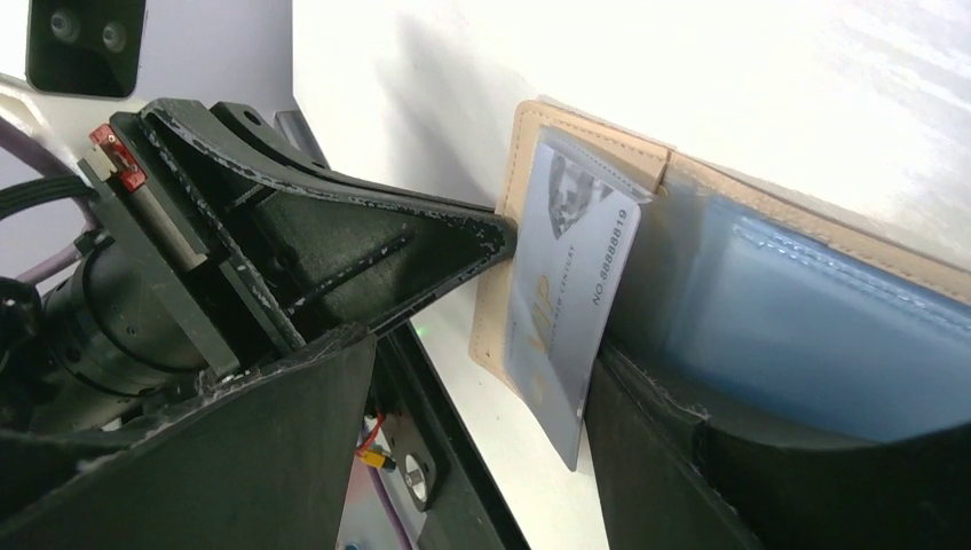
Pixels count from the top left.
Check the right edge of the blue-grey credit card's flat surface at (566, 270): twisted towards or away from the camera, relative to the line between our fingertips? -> towards
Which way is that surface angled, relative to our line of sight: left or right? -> left
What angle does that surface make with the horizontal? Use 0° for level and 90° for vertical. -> 9°
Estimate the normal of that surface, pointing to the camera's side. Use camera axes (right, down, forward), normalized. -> (-0.92, 0.08, -0.39)
